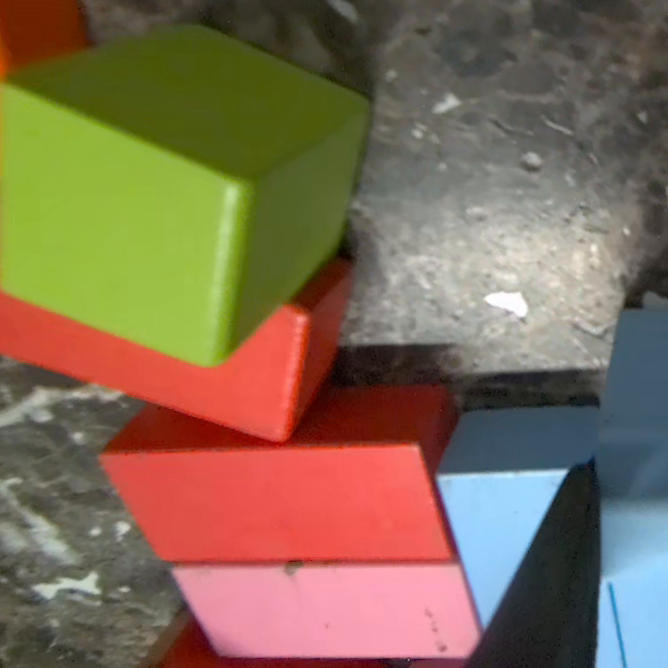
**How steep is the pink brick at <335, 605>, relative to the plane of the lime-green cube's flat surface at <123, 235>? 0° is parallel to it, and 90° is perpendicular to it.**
1 degree.

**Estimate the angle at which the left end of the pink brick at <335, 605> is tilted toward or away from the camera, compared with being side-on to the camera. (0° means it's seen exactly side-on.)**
Away by 28 degrees.

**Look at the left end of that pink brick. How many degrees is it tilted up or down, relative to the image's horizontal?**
Up by 1 degree.

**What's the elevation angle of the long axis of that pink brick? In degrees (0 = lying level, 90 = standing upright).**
0 degrees.

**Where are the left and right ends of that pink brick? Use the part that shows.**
<159, 601> and <483, 608>

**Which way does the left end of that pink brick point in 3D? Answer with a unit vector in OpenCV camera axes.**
[-0.85, -0.07, 0.52]

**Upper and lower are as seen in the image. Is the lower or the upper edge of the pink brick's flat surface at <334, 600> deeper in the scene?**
Lower.

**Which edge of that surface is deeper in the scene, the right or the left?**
Left.

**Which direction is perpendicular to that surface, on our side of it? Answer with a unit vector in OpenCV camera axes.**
[-0.45, 0.60, -0.66]

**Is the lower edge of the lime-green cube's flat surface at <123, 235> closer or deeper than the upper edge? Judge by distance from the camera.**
Deeper.

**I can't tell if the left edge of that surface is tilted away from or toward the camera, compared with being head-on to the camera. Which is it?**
Away.

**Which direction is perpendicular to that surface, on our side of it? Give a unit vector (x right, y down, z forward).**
[-0.45, 0.59, -0.67]

